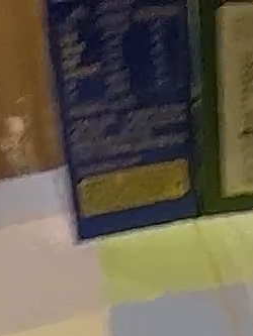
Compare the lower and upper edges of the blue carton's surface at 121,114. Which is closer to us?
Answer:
Upper.
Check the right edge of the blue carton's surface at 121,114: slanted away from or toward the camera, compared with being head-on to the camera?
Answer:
Away.
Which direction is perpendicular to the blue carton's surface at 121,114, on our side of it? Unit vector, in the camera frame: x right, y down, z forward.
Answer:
[0.18, 0.31, -0.93]
